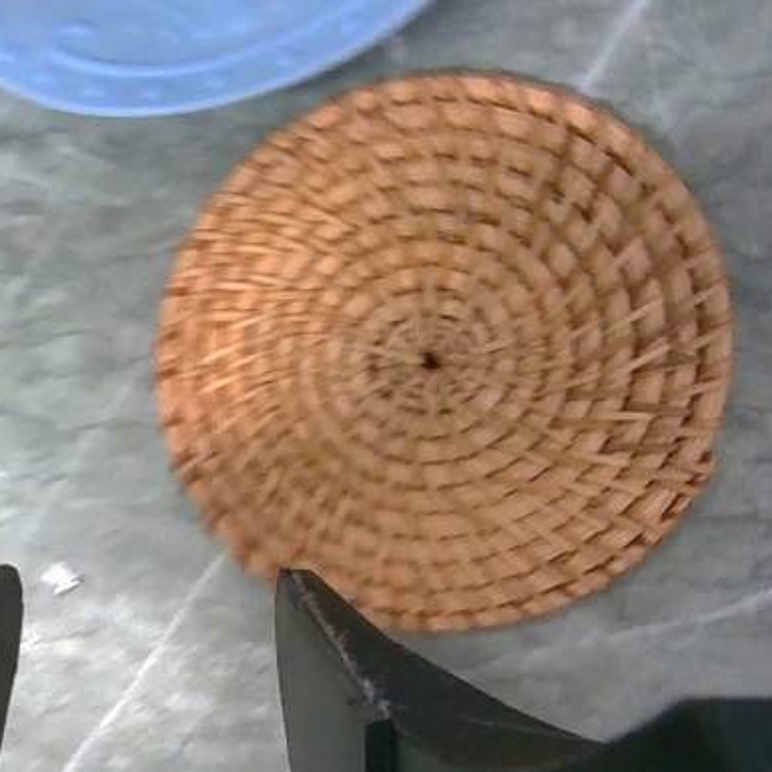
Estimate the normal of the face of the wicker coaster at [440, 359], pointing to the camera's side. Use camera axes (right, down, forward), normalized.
[-0.08, -0.01, -1.00]

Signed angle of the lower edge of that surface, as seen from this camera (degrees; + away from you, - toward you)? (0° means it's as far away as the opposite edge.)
-2

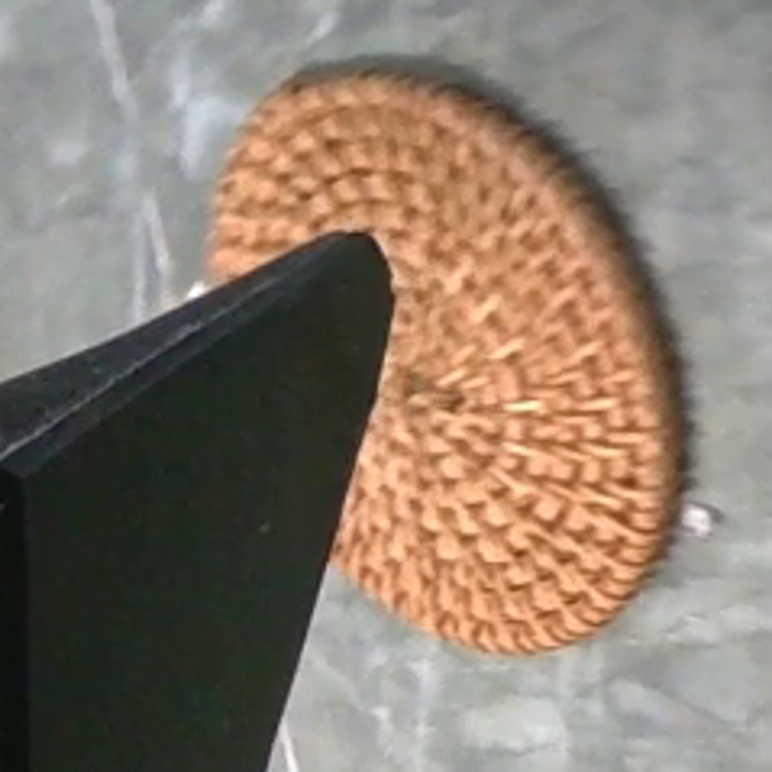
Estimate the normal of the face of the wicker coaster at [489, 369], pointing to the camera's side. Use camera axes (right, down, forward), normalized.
[-0.72, 0.36, -0.60]

